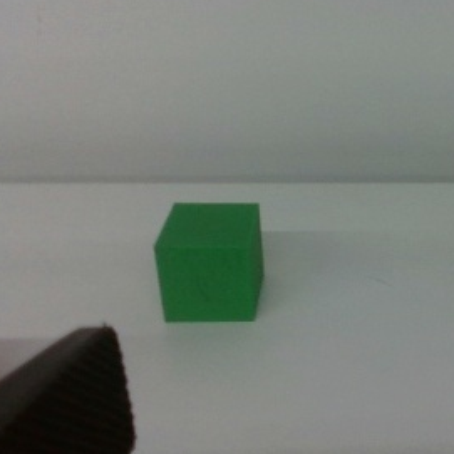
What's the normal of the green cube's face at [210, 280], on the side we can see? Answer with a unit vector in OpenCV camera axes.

(-0.14, 0.53, -0.83)

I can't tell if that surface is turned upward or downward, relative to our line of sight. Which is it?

Down

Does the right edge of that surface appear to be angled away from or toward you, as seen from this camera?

Toward

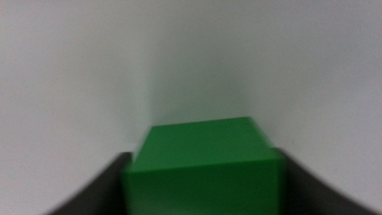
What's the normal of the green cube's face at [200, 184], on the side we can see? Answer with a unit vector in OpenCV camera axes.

(0.03, 0.21, -0.98)

